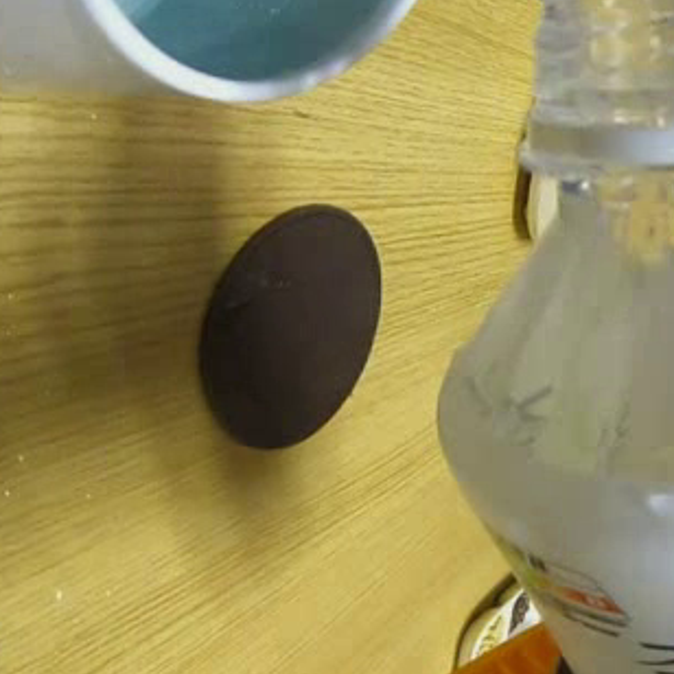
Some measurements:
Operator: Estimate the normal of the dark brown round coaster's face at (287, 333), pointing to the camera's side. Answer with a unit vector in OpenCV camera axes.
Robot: [0.72, 0.30, -0.63]
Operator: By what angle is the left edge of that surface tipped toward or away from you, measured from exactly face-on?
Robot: 45° toward me
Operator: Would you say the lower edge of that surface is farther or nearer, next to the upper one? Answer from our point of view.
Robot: Farther
